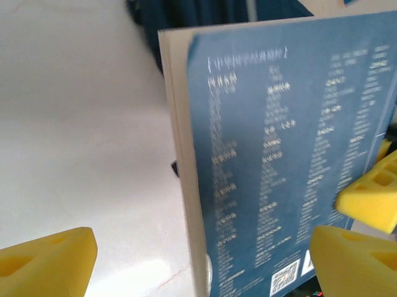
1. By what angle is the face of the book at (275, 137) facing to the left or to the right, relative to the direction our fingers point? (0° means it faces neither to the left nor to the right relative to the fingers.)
To the right by 27 degrees.
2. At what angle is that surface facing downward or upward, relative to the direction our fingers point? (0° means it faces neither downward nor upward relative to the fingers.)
Downward by 1 degree.
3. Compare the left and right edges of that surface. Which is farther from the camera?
The right edge.
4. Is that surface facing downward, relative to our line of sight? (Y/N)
Y
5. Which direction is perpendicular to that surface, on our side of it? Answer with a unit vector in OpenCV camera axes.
(0.45, 0.39, -0.80)
